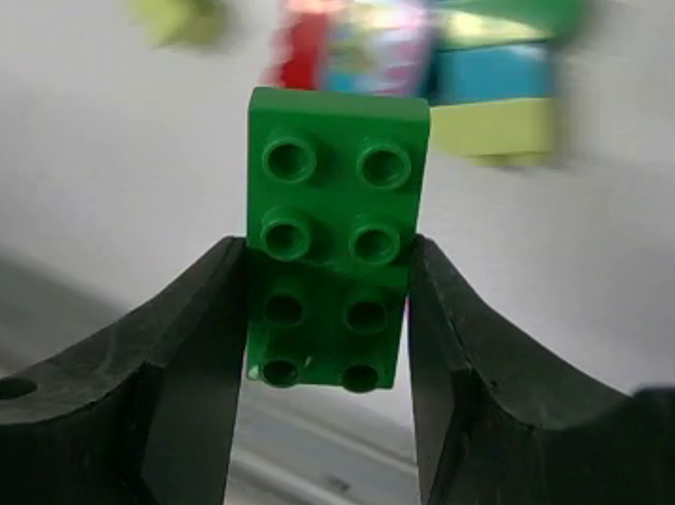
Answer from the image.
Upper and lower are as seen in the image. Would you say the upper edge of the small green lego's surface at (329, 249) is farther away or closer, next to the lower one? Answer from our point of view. Closer
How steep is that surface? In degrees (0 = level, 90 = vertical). 27 degrees
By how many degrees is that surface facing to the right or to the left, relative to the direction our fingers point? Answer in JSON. {"direction": "left", "degrees": 1}
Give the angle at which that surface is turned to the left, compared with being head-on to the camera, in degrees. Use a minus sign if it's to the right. 4
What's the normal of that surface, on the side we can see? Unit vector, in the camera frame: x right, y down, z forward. x=-0.05, y=0.49, z=-0.87
